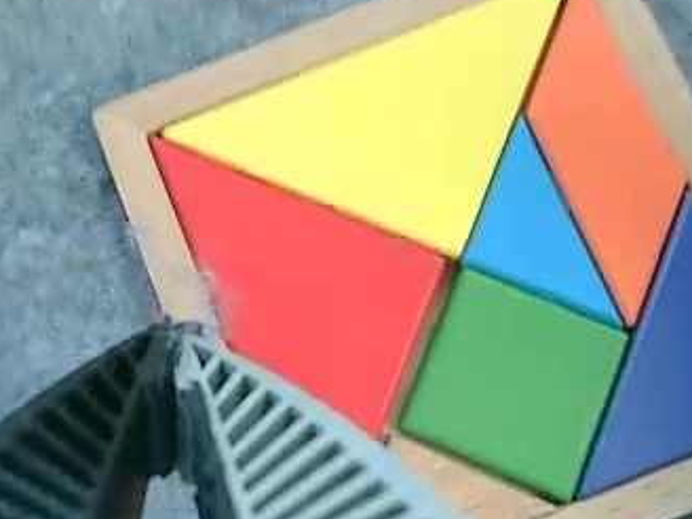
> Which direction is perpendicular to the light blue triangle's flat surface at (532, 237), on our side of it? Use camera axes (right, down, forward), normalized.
(0.06, -0.16, -0.98)
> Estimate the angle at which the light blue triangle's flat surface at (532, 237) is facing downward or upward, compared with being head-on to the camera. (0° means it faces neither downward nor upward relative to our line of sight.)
up by 11°
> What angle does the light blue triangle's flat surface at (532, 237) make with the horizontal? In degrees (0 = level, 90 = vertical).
0°
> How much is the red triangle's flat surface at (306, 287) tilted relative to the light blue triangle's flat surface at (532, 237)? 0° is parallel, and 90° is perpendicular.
0°
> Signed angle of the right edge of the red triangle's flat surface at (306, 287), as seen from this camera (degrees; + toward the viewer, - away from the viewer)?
-1
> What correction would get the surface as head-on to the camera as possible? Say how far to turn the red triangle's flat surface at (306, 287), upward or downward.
turn it down by 8°
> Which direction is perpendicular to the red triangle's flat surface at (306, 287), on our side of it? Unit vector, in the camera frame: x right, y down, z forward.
(0.05, -0.17, -0.98)
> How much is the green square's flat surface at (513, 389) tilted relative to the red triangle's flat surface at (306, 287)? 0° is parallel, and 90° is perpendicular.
1°
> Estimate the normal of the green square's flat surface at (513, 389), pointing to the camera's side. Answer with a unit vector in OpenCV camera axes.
(0.06, -0.15, -0.99)
